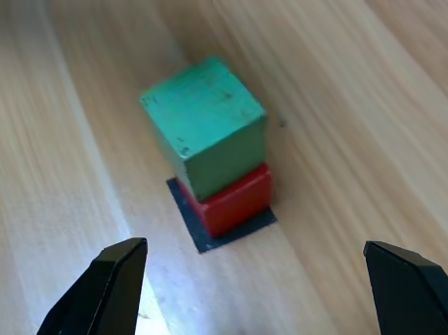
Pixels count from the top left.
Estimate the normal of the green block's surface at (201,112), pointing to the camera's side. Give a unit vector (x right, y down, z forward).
x=-0.09, y=-0.54, z=-0.84
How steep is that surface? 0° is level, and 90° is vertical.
2°
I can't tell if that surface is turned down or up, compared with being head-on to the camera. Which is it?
up
